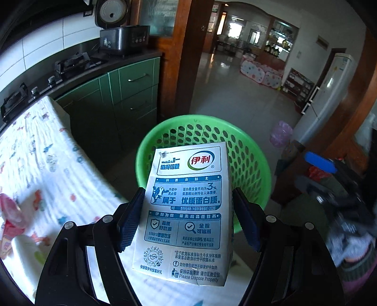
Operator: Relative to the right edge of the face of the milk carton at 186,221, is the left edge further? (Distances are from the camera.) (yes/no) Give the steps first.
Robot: Normal (right, down, forward): [-0.24, -0.65, -0.73]
Result: yes
